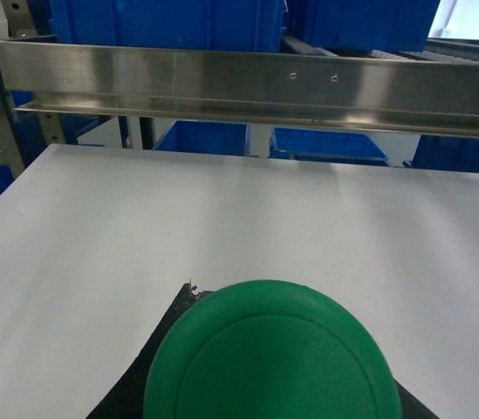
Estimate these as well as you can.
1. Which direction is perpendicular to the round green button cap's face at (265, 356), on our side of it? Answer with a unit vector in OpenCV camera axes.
(0.00, -0.41, -0.91)
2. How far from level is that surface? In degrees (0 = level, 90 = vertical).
29 deg
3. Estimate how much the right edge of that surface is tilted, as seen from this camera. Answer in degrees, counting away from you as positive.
4
